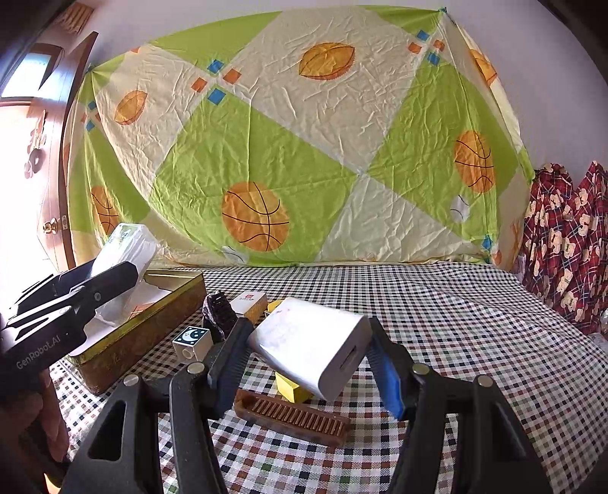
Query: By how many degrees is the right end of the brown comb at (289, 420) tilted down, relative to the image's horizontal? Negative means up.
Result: 17
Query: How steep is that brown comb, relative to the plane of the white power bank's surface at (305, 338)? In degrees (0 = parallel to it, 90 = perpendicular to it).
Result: 12°
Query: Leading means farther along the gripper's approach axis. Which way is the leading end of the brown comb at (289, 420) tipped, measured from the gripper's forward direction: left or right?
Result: Left
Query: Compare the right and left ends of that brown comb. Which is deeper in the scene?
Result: The left end
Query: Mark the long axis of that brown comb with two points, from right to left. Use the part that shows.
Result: (347, 433) and (234, 399)
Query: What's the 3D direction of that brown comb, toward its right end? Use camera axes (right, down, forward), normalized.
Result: x=0.93, y=0.03, z=-0.37
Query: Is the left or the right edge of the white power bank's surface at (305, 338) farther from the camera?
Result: The left edge
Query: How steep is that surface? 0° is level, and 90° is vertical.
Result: 23°
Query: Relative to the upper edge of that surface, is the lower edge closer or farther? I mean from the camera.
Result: Closer
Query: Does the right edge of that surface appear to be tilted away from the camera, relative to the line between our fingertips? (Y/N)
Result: N
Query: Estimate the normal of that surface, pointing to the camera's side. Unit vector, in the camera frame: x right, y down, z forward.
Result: x=-0.37, y=-0.83, z=-0.41
